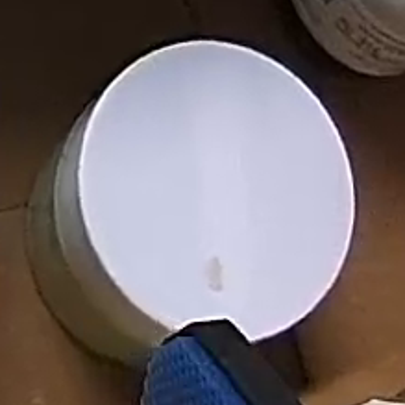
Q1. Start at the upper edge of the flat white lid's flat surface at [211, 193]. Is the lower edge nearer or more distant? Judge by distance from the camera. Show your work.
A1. Normal (right, down, forward): x=0.40, y=-0.25, z=-0.88
Result: Nearer

